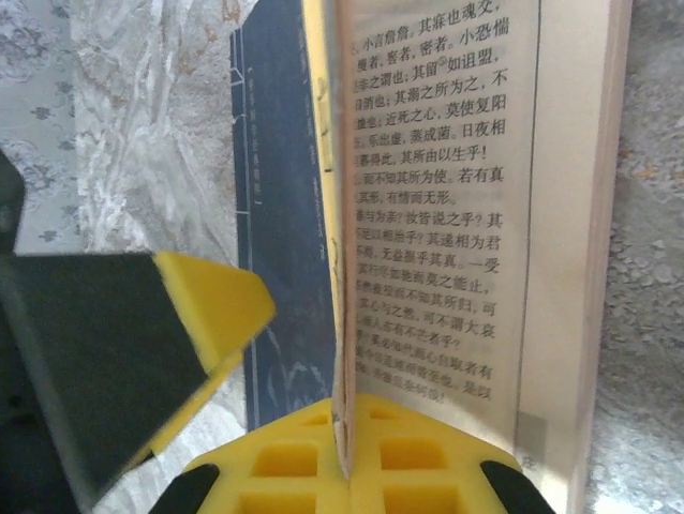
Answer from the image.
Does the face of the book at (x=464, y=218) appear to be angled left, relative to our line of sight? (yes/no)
Yes.
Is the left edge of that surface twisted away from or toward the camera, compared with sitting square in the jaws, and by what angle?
41° away.
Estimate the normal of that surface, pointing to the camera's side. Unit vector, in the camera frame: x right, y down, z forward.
(-0.66, 0.11, -0.74)
